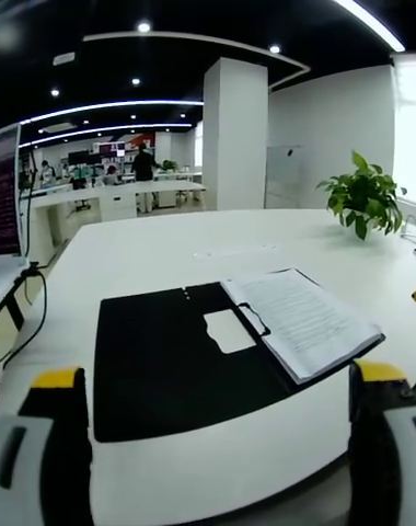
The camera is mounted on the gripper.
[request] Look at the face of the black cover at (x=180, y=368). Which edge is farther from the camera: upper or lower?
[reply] upper
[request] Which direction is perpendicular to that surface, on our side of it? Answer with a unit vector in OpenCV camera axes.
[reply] [0.00, -0.91, -0.42]
